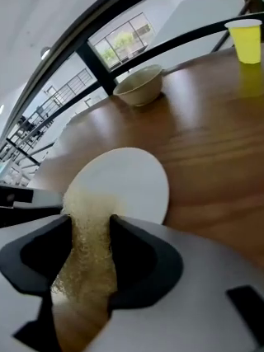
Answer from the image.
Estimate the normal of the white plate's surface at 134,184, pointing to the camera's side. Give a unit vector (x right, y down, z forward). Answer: [-0.43, -0.46, -0.77]
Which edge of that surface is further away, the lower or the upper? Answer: upper
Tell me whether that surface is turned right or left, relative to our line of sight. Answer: left
